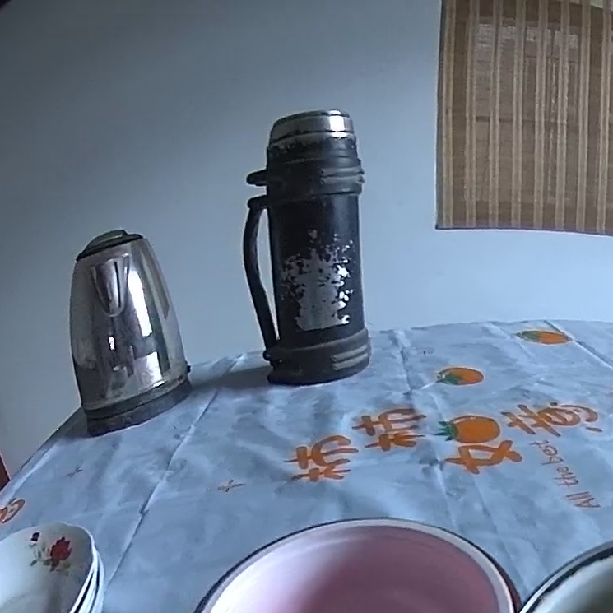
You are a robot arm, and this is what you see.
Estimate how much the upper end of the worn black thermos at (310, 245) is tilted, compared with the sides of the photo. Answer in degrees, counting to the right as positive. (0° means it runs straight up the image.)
1
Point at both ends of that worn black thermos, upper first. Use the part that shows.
(317, 109) and (314, 384)
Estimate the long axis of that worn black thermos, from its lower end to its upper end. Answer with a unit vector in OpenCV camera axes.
[-0.07, -0.99, -0.15]
